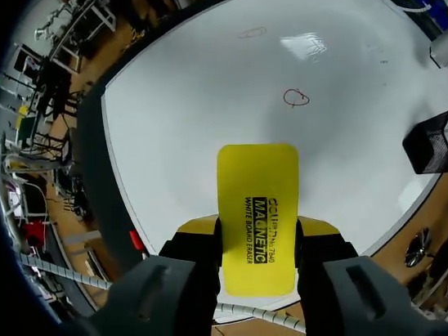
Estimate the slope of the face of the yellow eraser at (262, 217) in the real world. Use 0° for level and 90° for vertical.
6°
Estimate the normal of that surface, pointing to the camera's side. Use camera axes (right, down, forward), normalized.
[-0.17, -0.04, -0.98]
